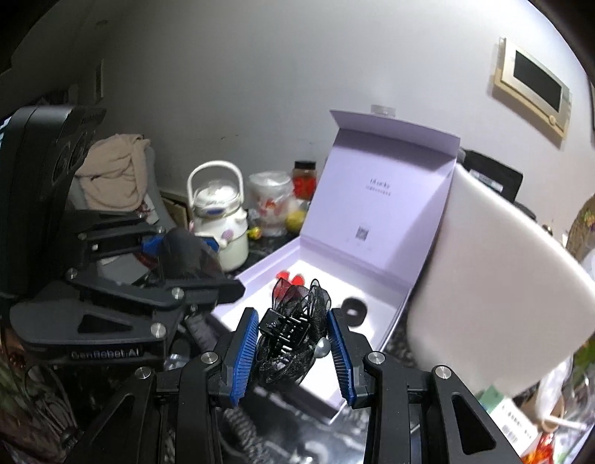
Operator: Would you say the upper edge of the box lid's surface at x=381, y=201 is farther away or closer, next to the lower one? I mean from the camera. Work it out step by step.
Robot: Normal (right, down, forward): (-0.52, -0.10, -0.85)
Result: farther away
